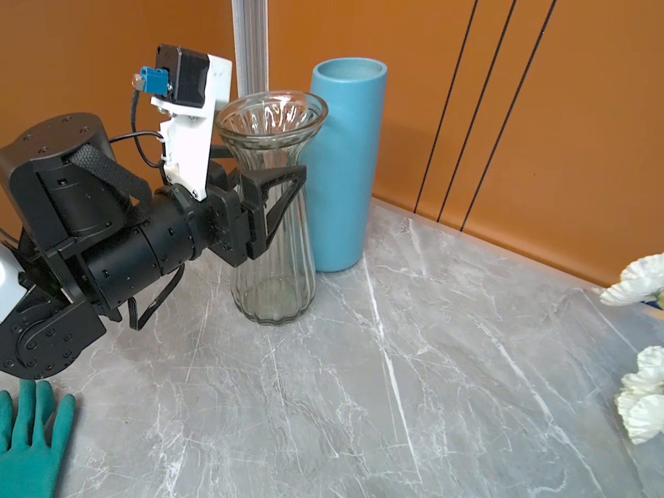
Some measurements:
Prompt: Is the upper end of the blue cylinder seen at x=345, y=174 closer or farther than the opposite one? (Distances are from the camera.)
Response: Closer

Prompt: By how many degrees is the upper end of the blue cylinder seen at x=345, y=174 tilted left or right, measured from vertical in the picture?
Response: Right by 7°

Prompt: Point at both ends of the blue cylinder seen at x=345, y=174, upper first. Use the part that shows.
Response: x=360, y=56 and x=332, y=272

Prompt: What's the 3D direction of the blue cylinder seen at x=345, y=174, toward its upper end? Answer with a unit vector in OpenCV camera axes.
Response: [0.08, -0.82, -0.57]

